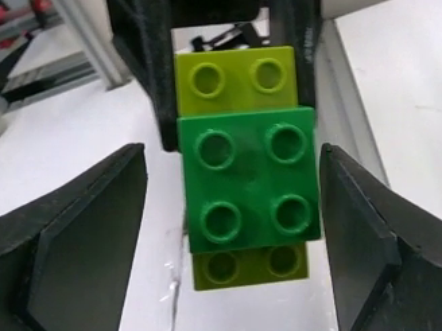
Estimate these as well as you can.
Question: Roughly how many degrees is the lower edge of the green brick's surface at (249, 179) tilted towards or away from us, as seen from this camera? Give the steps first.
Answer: Normal (right, down, forward): [-0.04, 0.18, -0.98]
Result: away from us by 12 degrees

